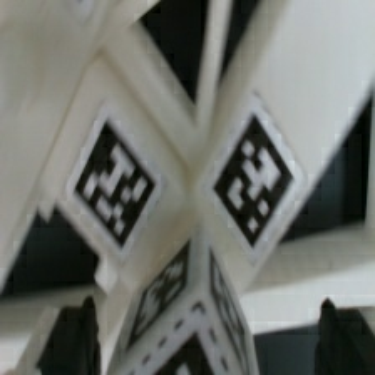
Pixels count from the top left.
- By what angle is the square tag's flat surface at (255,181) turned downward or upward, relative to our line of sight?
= Down by 23°
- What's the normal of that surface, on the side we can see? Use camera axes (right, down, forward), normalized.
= (-0.02, 0.39, -0.92)
